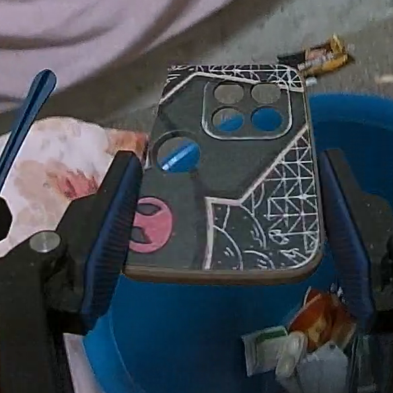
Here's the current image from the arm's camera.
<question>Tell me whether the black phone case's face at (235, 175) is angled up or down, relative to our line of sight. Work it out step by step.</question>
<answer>Normal (right, down, forward): x=-0.11, y=-0.40, z=-0.91
Result: Up.</answer>
